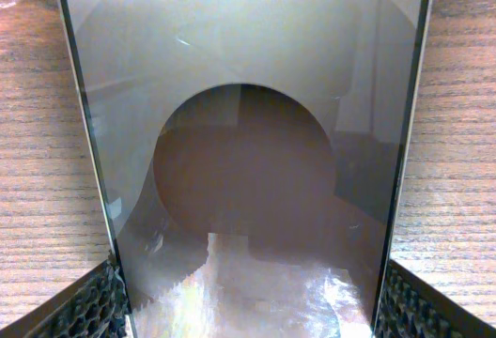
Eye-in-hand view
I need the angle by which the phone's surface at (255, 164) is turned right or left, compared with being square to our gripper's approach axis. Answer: 0°.
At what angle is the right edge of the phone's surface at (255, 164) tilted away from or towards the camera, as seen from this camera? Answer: 1° towards the camera.
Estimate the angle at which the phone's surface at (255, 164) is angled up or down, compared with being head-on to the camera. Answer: 18° down.
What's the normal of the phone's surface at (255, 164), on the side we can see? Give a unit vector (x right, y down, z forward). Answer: x=-0.03, y=0.32, z=-0.95
